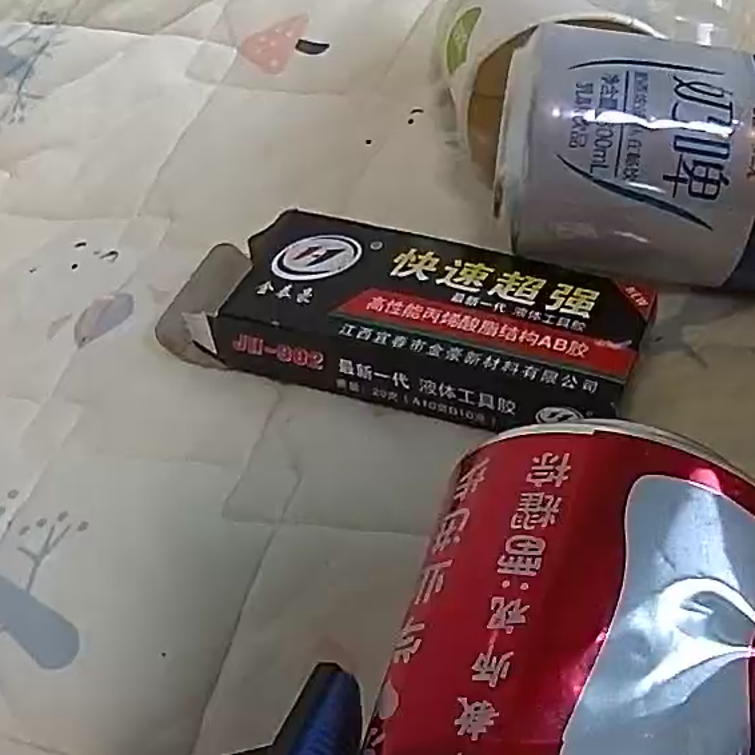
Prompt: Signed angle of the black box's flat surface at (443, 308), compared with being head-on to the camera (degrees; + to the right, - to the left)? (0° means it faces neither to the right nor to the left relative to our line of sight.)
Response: -6

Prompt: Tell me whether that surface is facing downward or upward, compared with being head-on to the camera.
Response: Upward

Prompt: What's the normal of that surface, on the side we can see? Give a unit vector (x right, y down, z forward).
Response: (-0.15, -0.65, -0.75)

